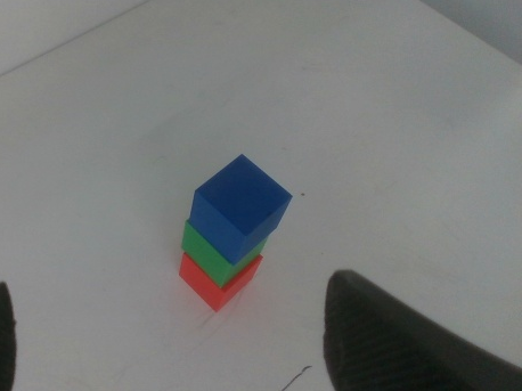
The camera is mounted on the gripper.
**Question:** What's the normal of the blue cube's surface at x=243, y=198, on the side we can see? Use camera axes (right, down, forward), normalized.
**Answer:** (0.16, -0.36, -0.92)

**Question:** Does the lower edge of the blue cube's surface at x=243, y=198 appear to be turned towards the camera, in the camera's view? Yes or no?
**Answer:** Yes.

